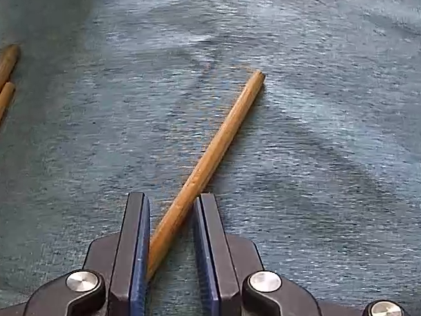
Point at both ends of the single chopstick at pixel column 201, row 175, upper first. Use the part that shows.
column 261, row 72 and column 138, row 276
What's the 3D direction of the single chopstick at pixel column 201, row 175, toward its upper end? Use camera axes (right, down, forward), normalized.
x=0.50, y=-0.83, z=0.25
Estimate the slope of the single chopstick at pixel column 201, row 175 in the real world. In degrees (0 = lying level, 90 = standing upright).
2°
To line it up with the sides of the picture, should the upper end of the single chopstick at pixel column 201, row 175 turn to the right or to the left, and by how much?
turn it to the left by 31°
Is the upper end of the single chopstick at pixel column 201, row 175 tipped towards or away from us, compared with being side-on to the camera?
away from us
